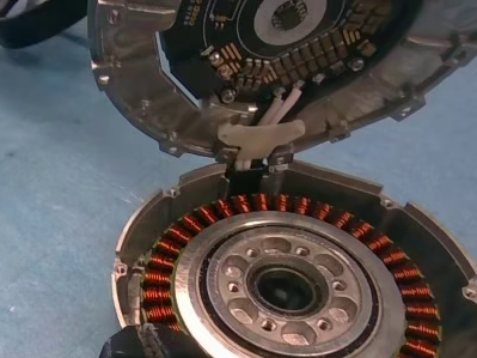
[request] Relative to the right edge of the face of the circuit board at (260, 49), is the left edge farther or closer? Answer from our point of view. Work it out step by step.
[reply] Normal (right, down, forward): [0.16, 0.77, -0.62]
Result: Closer.
